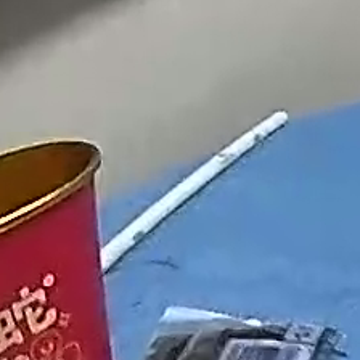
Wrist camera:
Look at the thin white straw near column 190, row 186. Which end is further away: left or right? right
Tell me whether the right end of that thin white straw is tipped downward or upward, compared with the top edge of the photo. up
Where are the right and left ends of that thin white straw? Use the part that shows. column 287, row 113 and column 98, row 265
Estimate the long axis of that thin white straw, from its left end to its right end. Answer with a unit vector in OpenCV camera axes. (0.47, -0.37, 0.81)
